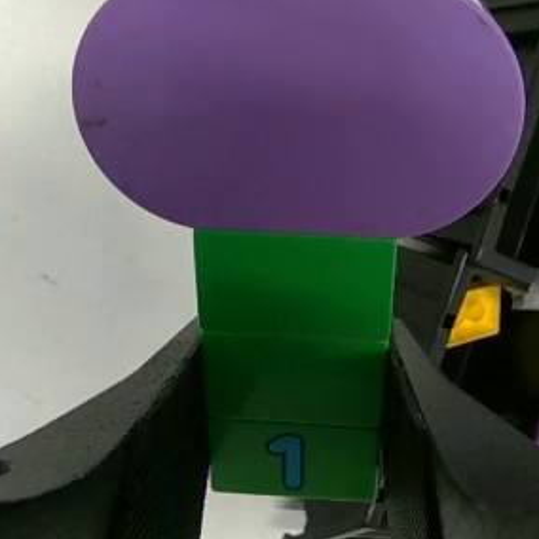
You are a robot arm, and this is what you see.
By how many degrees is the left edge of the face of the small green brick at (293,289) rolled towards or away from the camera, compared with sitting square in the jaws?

1° away

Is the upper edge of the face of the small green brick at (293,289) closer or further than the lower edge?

closer

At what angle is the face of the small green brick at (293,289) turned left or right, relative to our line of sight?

5° left

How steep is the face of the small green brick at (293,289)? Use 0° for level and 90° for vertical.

36°

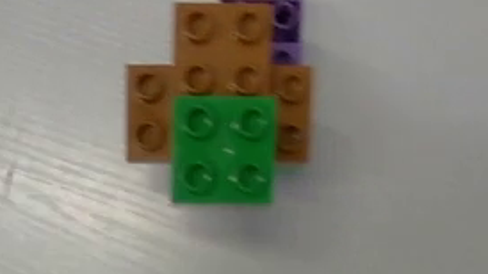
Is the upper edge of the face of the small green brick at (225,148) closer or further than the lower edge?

further

